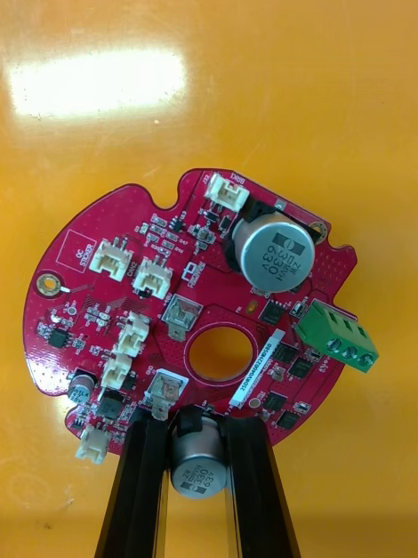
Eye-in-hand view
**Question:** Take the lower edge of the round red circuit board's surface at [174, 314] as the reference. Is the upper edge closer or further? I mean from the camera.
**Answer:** Closer.

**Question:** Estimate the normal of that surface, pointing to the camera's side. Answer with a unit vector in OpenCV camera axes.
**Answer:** [0.05, 0.36, -0.93]

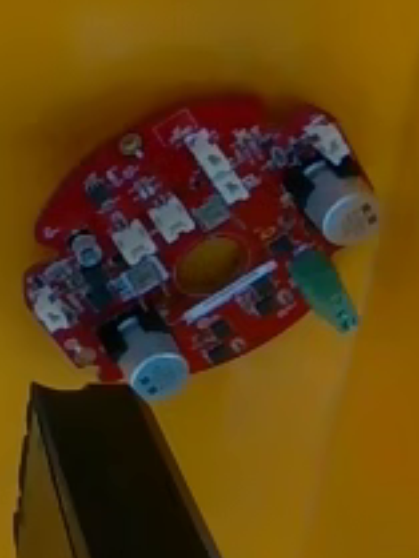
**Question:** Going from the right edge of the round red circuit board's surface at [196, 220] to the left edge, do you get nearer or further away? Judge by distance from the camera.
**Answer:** Nearer.

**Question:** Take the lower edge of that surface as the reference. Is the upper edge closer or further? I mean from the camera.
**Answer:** Closer.

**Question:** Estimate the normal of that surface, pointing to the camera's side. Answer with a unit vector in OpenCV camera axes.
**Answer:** [0.41, 0.64, -0.65]

